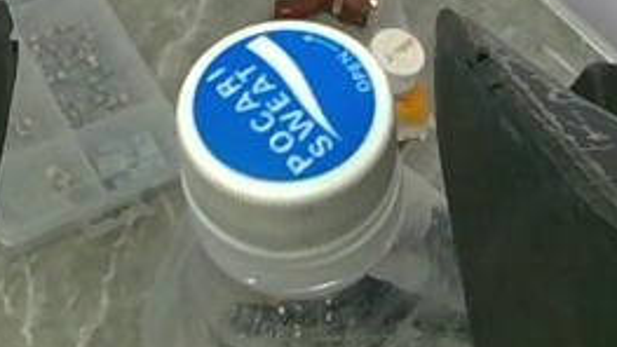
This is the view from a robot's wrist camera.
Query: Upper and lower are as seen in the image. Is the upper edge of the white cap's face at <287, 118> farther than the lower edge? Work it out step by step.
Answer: Normal (right, down, forward): x=-0.06, y=-0.46, z=-0.89
Result: yes
